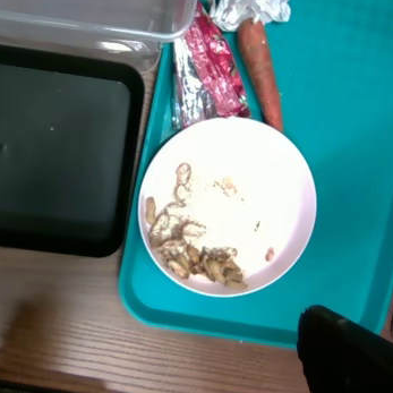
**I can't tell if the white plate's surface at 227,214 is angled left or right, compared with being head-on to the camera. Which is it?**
Right.

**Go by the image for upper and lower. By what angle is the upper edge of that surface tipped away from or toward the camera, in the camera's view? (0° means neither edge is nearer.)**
8° toward the camera.

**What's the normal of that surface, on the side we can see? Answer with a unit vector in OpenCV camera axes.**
[0.32, 0.08, -0.95]

